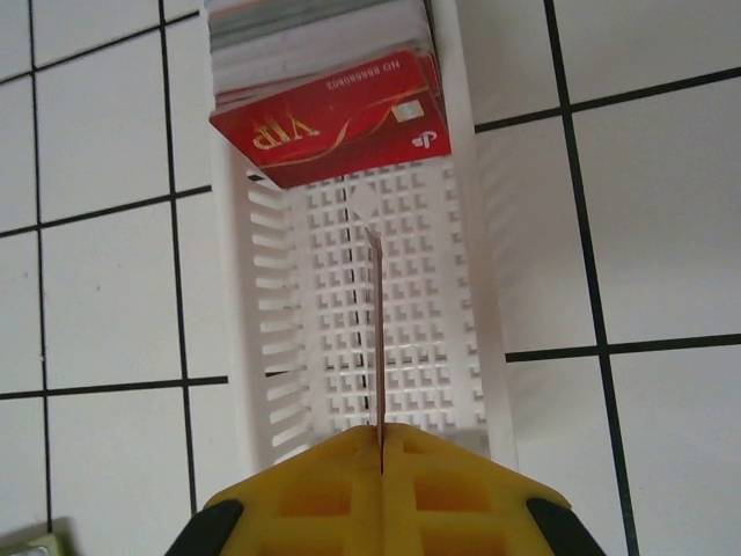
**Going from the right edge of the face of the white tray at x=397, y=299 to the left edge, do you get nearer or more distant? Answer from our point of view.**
more distant

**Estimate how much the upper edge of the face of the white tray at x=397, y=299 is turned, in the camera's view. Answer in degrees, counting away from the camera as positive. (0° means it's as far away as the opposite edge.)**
1

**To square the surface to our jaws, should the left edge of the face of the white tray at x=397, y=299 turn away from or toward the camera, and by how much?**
turn it 17° toward the camera

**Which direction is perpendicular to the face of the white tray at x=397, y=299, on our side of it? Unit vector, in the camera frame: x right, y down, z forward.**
[-0.30, -0.06, -0.95]

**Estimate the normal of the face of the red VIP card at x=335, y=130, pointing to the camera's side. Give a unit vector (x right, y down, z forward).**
[-0.01, 0.92, -0.38]

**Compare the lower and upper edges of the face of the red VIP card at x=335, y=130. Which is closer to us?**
upper

